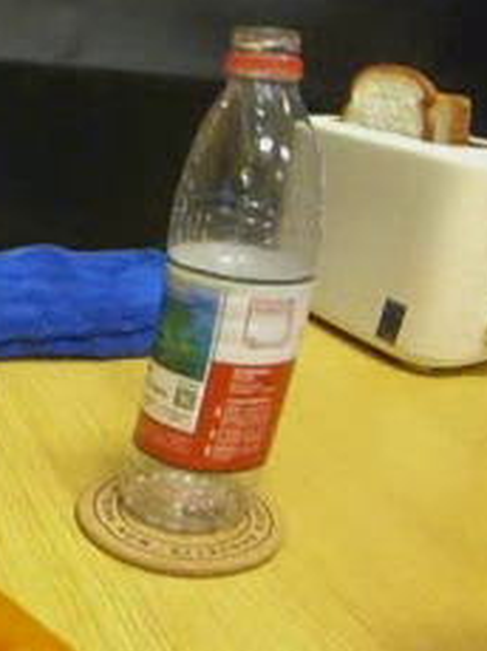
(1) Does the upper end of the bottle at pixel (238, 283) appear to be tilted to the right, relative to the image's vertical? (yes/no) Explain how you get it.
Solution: Ends: upper (259, 27); lower (187, 534)
Result: yes
